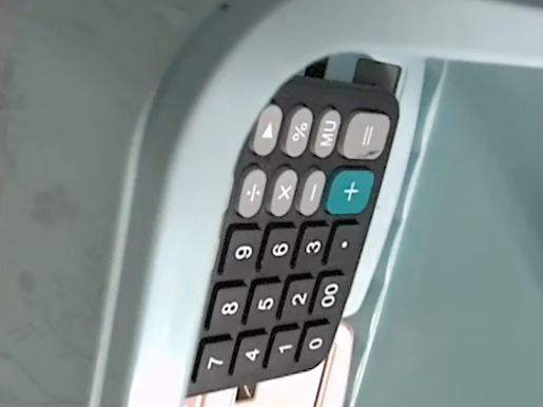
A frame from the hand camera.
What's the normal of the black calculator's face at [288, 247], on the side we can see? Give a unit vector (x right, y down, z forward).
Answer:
(0.60, 0.42, -0.68)
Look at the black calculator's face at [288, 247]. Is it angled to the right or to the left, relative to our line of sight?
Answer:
right
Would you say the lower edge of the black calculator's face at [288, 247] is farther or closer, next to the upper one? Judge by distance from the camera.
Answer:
farther
